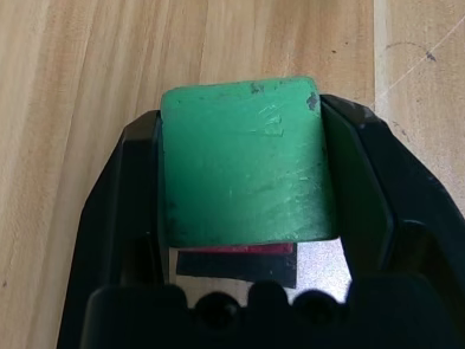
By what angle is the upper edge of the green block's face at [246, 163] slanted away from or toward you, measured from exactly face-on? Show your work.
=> Normal (right, down, forward): x=-0.02, y=-0.14, z=-0.99
Result: 9° away from me.
